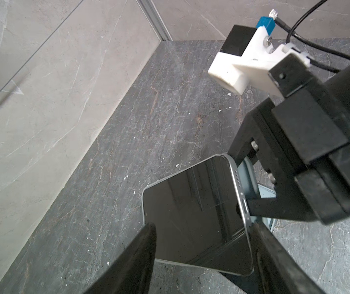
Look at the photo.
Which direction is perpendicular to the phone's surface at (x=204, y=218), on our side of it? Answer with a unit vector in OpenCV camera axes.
(-0.74, -0.18, -0.65)
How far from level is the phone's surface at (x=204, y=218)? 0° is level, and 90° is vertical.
20°.
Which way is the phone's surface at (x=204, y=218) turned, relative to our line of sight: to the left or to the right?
Left.
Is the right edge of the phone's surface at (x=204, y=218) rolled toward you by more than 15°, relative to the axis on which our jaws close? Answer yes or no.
Yes.
